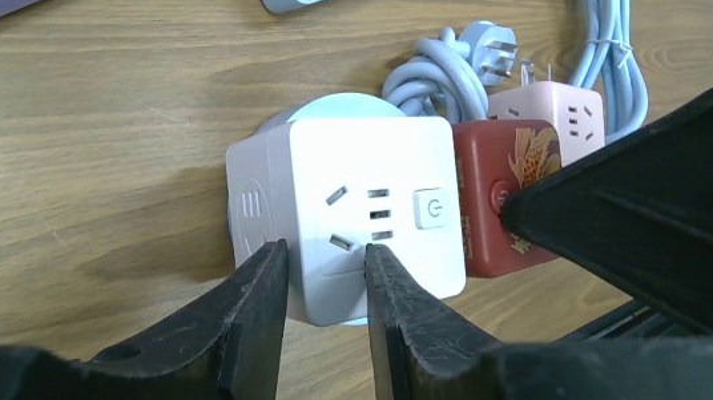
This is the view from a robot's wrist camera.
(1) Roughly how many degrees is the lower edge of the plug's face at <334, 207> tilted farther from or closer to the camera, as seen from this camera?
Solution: 0 degrees
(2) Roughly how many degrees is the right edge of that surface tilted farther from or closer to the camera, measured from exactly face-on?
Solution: farther by 27 degrees
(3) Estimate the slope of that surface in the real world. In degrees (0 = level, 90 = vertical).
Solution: 6 degrees
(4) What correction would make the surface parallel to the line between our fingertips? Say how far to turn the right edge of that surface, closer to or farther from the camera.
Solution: turn it closer to the camera by 29 degrees
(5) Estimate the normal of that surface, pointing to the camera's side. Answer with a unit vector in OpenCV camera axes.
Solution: (0.50, -0.02, -0.87)
